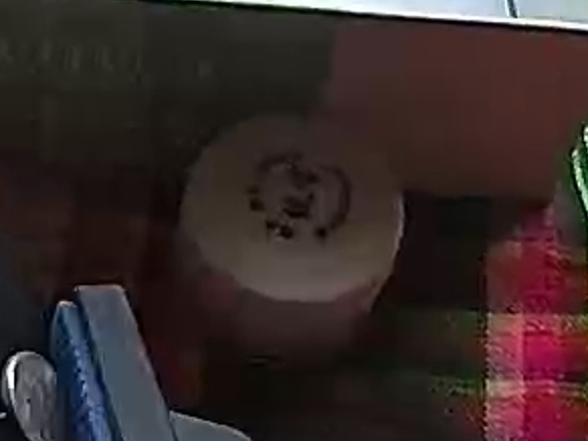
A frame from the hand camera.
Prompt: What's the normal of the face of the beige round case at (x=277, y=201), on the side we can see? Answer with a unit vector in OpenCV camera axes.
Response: (0.15, -0.51, -0.85)

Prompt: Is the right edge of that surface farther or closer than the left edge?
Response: farther

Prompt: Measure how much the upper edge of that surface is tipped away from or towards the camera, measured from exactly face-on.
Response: 32 degrees away

